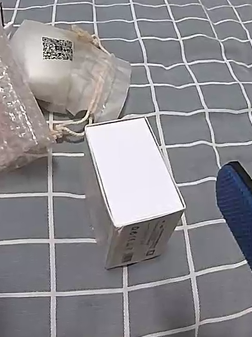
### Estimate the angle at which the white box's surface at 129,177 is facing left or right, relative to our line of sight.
Right by 7°

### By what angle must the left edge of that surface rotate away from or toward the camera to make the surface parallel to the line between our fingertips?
0°

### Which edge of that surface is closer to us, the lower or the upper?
The lower edge

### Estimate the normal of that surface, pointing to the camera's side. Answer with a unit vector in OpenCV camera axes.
x=0.10, y=-0.54, z=-0.83

